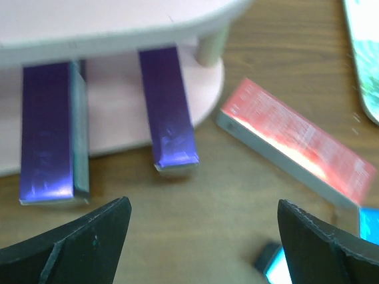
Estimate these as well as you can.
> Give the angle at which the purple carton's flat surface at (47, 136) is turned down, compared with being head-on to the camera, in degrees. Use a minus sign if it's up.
-20
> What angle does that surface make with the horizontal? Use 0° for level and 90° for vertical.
0°.
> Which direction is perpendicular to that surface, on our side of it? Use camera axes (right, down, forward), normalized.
[0.07, -0.31, -0.95]
